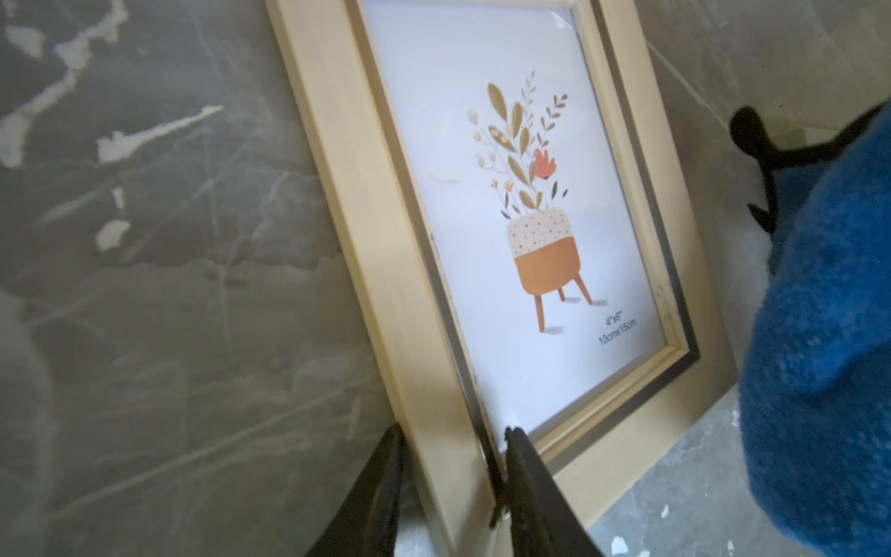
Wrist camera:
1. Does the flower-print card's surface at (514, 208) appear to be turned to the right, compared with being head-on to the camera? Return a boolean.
true
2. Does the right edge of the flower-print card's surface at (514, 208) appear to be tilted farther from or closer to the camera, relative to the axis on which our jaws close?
farther
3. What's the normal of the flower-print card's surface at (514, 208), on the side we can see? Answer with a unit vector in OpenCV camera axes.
[0.42, -0.09, -0.90]
